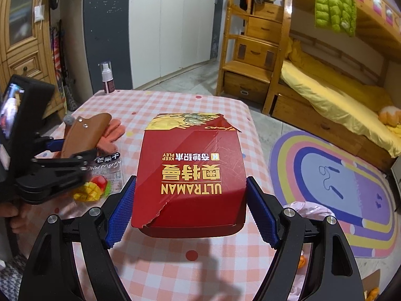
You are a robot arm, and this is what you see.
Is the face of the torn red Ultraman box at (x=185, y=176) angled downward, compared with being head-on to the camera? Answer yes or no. no
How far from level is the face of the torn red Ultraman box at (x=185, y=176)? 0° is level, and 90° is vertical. 15°
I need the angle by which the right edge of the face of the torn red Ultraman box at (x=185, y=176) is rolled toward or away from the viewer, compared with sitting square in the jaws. away from the viewer by 2°
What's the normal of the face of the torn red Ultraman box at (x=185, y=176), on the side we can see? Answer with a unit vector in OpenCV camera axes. [0.07, -0.53, -0.84]
